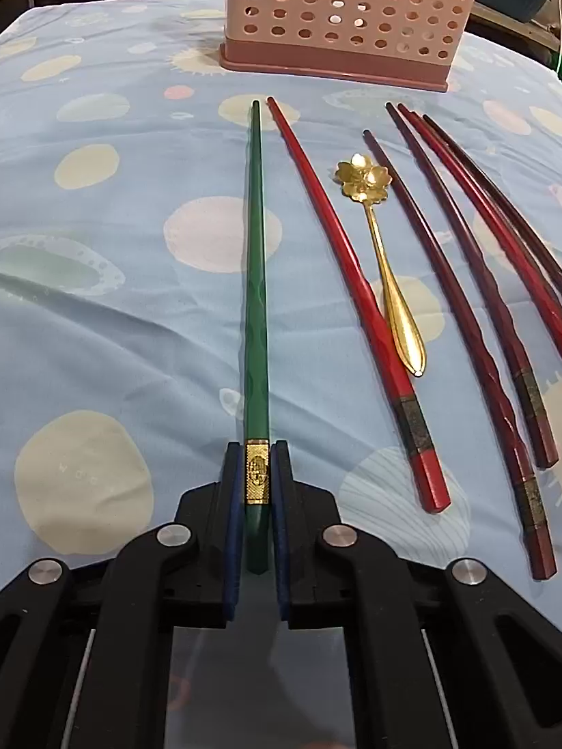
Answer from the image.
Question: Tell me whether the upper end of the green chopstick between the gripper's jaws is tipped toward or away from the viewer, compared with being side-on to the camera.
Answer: away

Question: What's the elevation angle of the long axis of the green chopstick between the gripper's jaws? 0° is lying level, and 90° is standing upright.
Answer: 2°

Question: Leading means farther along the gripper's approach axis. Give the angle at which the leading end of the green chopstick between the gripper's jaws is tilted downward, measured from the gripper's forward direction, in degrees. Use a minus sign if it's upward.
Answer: -44

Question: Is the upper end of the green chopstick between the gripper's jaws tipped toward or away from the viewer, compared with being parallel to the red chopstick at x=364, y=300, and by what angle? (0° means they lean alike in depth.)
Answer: 3° away

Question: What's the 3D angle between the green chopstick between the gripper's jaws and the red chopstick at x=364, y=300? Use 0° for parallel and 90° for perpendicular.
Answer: 12°

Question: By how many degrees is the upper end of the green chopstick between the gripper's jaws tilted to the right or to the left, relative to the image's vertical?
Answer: 0°

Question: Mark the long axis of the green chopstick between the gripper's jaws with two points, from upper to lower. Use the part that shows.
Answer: x=254, y=101 and x=258, y=573

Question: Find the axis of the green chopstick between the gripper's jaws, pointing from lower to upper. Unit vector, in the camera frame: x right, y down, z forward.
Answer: x=-0.04, y=-0.89, z=0.45

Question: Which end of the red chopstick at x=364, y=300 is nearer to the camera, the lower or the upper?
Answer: lower

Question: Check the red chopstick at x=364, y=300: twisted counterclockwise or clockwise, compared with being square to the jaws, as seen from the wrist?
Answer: CCW

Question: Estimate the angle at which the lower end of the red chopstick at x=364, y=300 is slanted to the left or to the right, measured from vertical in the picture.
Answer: 22° right

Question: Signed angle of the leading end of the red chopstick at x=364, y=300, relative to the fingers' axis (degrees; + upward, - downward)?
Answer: 46

